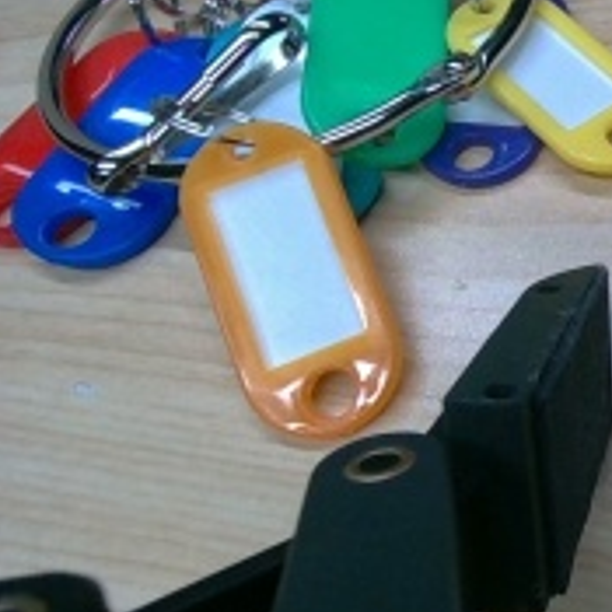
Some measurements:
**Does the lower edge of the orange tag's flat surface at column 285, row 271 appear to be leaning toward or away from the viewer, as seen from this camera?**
Toward.

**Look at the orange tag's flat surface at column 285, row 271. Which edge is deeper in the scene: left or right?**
Left.

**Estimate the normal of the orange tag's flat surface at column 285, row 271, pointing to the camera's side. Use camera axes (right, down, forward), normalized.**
(-0.37, -0.19, -0.91)

